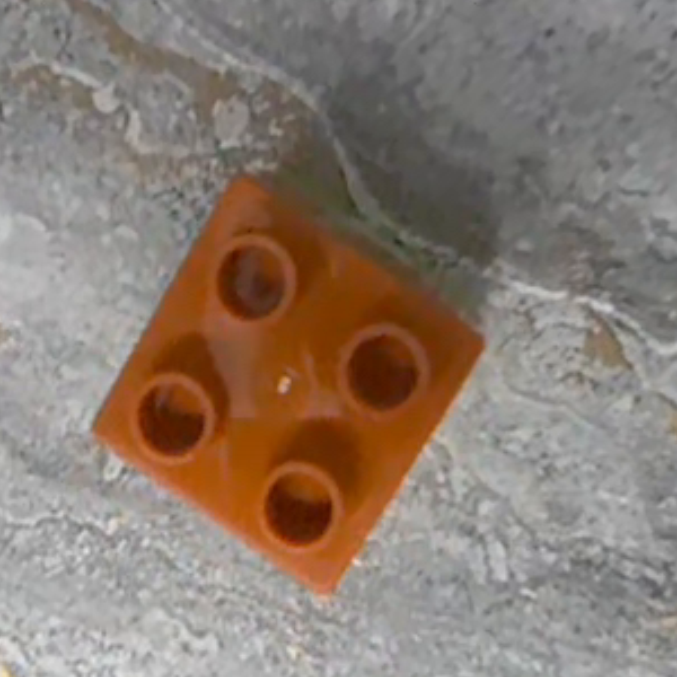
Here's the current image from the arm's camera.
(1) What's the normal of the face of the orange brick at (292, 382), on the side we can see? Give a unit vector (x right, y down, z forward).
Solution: [-0.11, 0.07, -0.99]
